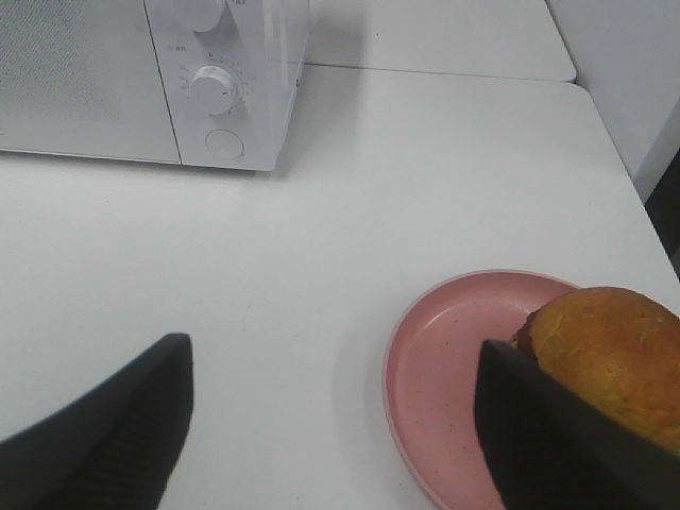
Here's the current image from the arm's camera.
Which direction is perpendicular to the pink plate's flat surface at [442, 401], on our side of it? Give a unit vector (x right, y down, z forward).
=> x=0.09, y=-0.63, z=-0.77
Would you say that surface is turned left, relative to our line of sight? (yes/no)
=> No.
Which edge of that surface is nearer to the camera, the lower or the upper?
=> The lower edge.
